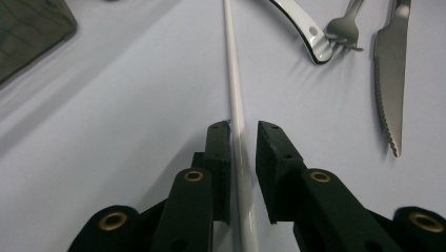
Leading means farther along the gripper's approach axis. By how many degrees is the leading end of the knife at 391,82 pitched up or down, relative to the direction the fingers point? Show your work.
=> Ends: upper 392,1; lower 389,156
Axis, lower to upper (right, down, forward): (0.32, -0.85, 0.41)
Fingers: (0.00, -0.30, 0.95)
Result: up by 47°
